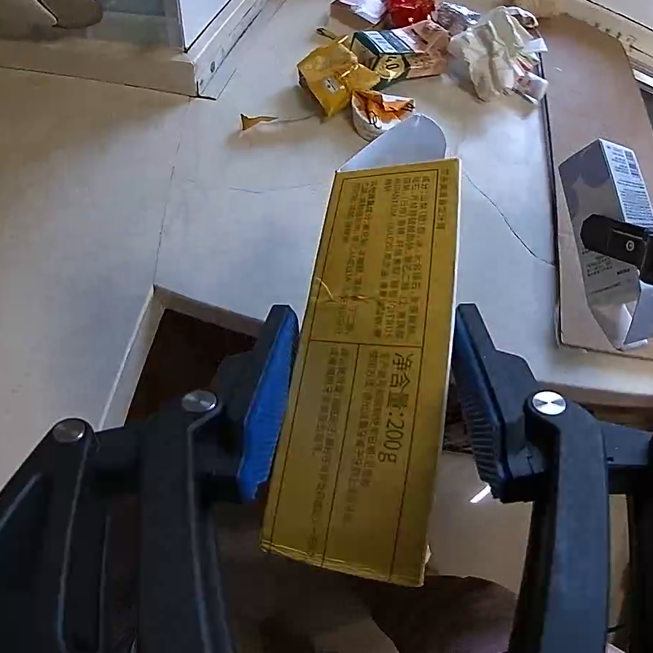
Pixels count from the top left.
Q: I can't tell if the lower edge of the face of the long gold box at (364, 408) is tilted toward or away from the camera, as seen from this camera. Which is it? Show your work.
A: Normal (right, down, forward): x=-0.38, y=-0.38, z=-0.84
Result: Toward.
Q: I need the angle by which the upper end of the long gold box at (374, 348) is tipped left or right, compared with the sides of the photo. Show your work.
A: Ends: upper (410, 114); lower (332, 577)
Result: 10 degrees right.
